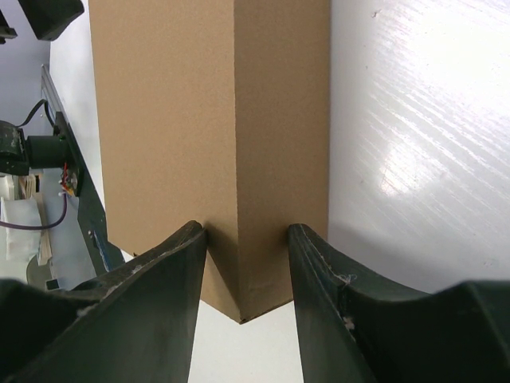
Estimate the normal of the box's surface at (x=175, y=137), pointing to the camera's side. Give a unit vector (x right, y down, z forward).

(-0.74, 0.09, -0.67)

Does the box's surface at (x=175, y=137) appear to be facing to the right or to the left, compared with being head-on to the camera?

left

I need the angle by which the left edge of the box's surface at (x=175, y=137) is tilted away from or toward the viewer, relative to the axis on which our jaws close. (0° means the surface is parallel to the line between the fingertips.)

away by 48 degrees

